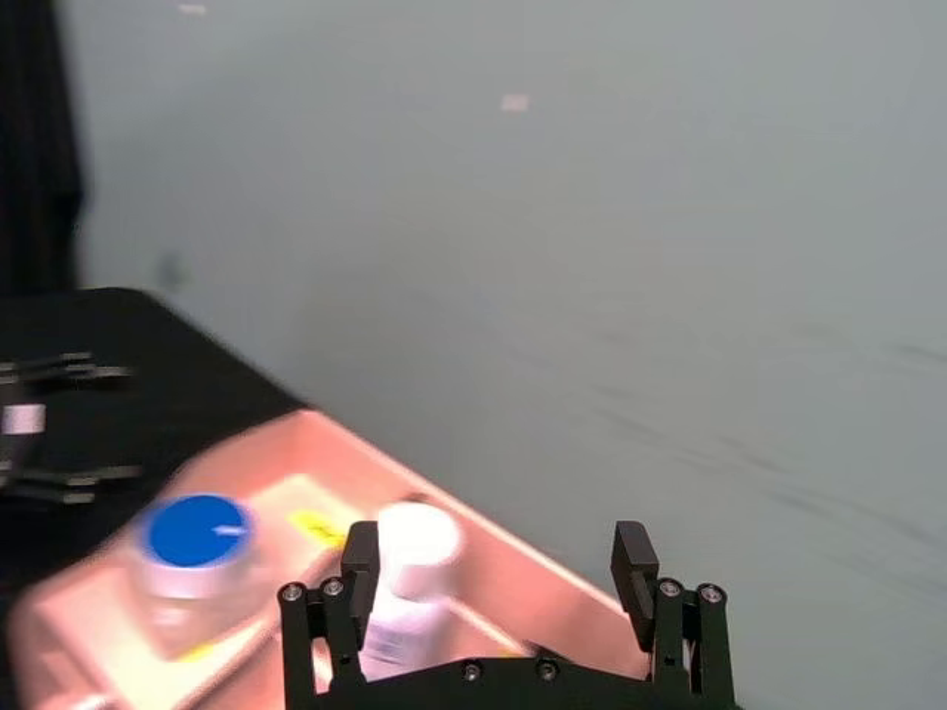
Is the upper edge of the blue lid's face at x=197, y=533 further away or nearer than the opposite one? further away
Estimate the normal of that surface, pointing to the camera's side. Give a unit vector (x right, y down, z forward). (0.18, -0.81, -0.56)
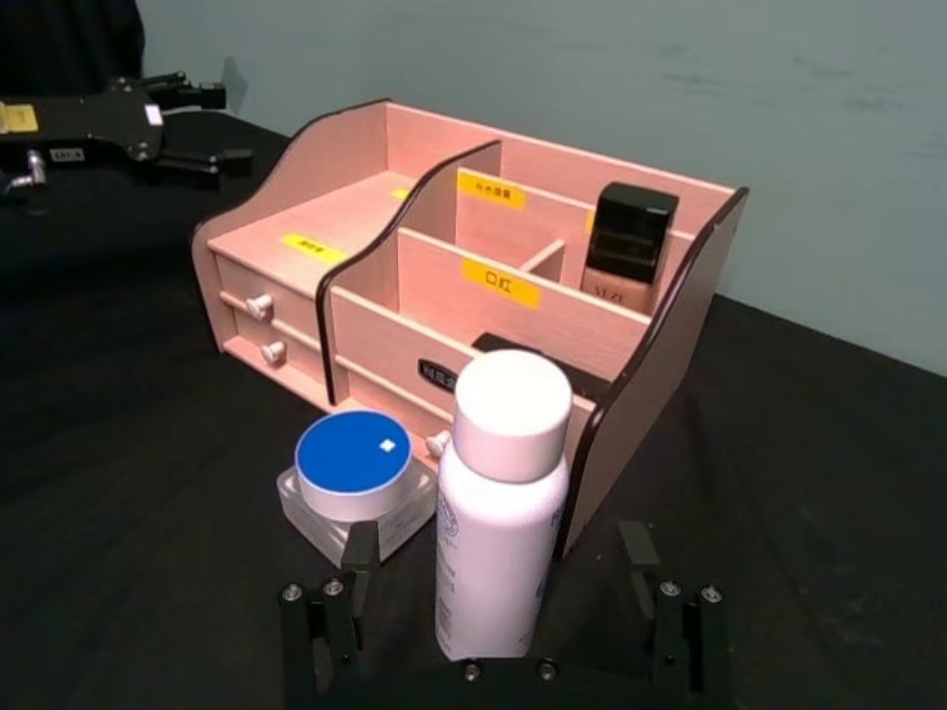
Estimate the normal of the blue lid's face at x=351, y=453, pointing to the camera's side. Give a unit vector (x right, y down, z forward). (0.03, -0.79, -0.61)
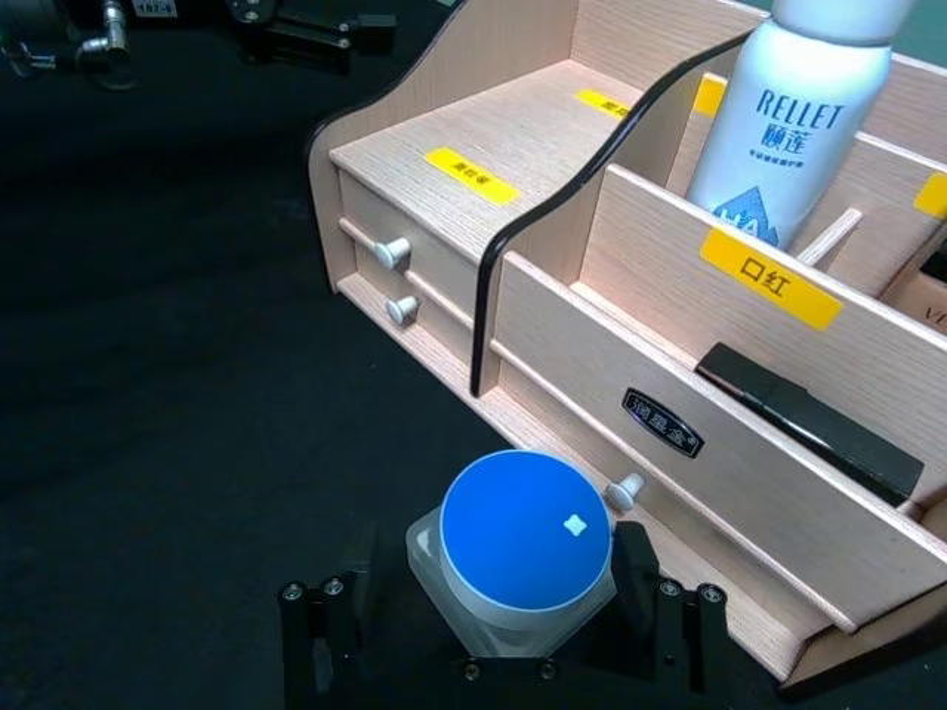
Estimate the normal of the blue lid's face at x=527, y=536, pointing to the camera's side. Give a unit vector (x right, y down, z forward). (0.03, -0.66, -0.75)
